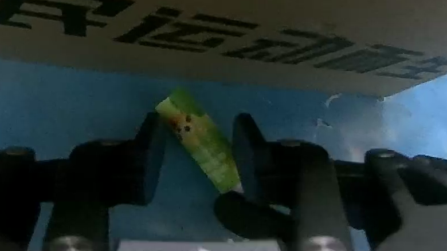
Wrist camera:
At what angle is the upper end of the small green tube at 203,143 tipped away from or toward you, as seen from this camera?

6° toward.

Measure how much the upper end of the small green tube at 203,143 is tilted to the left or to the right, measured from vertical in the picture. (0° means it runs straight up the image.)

35° left.

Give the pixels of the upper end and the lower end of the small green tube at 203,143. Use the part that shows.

169,93 and 238,193

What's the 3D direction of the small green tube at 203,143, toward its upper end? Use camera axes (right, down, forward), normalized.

[-0.56, -0.82, -0.09]

